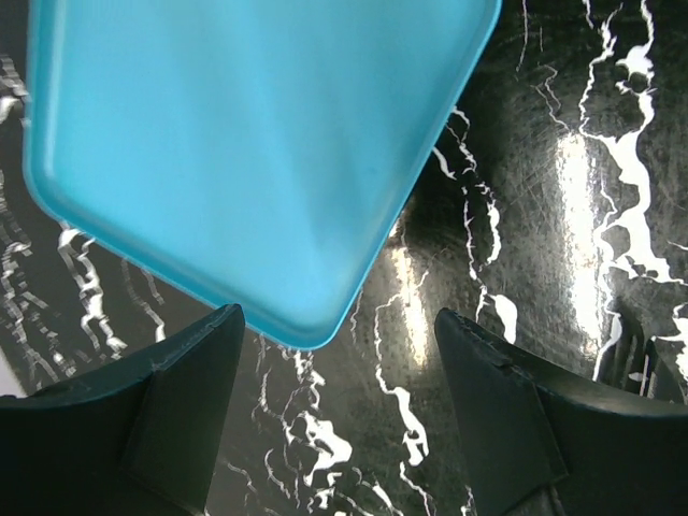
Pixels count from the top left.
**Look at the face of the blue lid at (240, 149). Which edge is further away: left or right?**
the left edge

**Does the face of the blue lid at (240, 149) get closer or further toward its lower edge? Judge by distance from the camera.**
further

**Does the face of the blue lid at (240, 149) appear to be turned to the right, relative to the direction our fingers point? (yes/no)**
no

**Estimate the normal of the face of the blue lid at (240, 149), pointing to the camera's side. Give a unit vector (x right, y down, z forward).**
x=-0.28, y=0.35, z=-0.90

